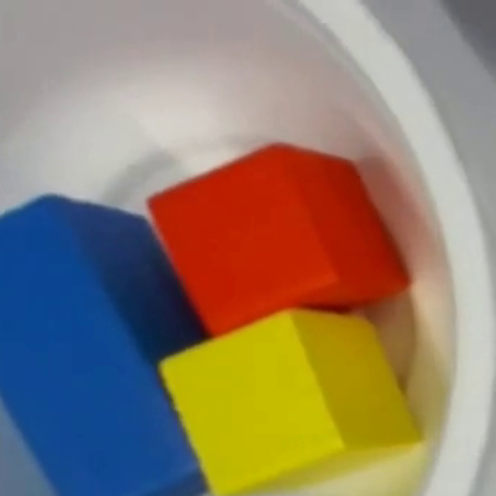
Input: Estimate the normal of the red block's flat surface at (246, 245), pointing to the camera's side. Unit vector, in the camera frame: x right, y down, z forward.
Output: [-0.53, -0.05, -0.85]
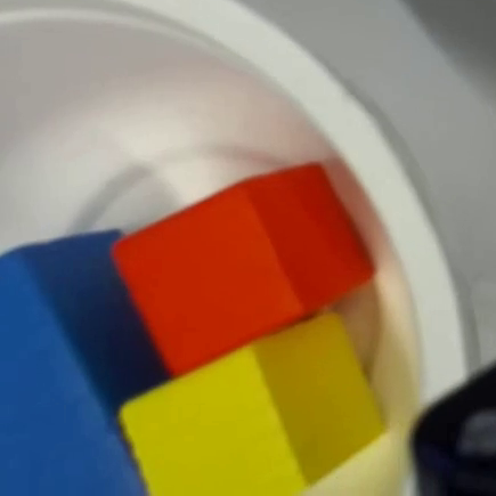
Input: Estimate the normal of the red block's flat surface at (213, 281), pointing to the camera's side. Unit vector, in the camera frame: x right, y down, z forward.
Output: [-0.53, 0.19, -0.83]
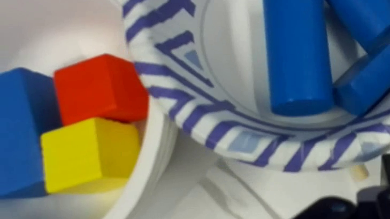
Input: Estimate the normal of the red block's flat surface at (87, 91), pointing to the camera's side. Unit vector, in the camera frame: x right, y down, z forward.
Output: [-0.52, -0.17, -0.84]
